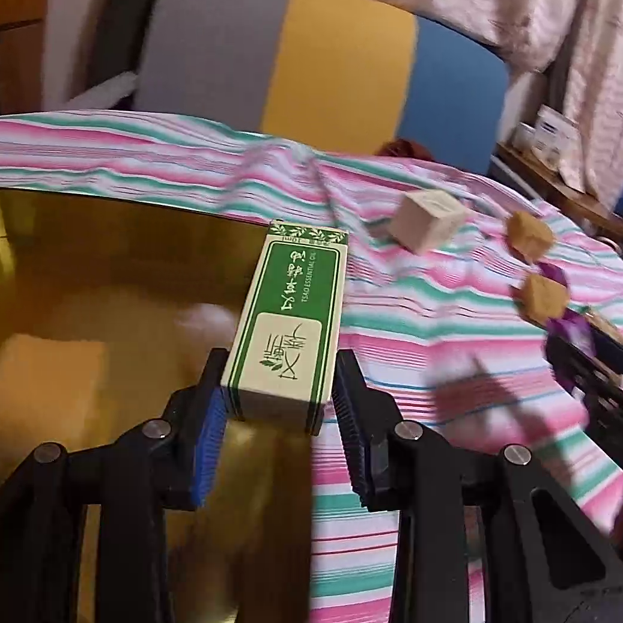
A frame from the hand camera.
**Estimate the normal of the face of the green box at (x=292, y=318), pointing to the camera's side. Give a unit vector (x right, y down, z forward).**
(0.10, -0.57, -0.81)

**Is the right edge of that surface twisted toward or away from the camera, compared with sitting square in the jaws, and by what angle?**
away from the camera by 1 degree

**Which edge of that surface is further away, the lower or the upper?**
the upper edge

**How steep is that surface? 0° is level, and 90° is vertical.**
14 degrees

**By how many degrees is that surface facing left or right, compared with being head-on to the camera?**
right by 4 degrees

